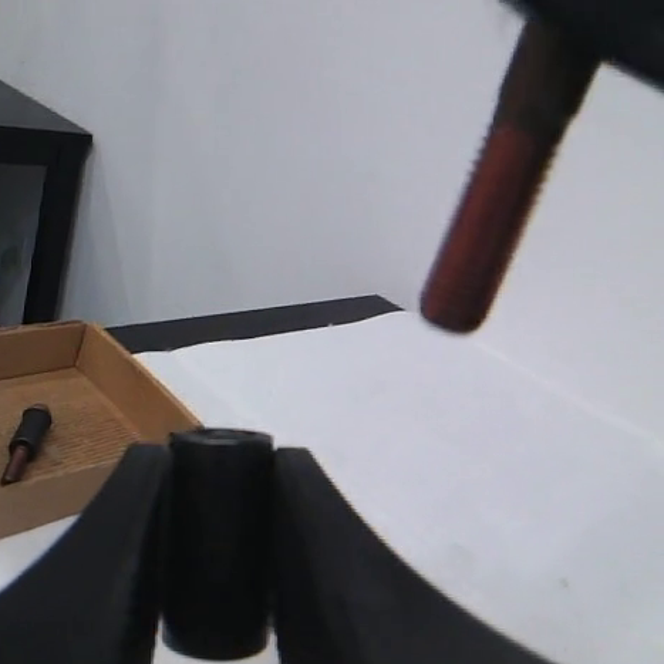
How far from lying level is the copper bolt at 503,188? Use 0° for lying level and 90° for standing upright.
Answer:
84 degrees
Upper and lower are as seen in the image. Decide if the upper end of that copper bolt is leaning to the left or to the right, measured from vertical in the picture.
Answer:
Right
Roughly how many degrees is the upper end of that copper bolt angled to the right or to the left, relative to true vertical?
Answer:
0 degrees
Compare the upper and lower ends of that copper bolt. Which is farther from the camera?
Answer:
Lower
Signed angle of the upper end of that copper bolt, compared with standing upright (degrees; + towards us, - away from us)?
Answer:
6
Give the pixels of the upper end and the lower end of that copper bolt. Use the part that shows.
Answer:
568,27 and 445,330
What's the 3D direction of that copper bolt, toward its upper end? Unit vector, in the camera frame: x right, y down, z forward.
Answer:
x=0.26, y=-0.84, z=-0.47
